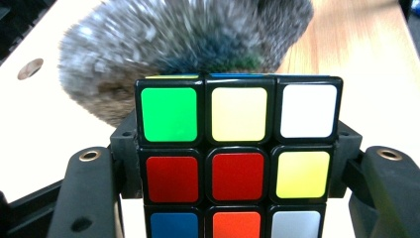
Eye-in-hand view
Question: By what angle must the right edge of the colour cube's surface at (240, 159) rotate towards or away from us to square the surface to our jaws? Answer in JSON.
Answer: {"turn": "none", "degrees": 0}

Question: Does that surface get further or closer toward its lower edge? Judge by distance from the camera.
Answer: Further.

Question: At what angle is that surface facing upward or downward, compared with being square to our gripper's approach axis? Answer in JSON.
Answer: {"direction": "up", "degrees": 6}

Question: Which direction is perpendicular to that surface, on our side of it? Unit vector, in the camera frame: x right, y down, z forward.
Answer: (0.00, 0.19, -0.98)

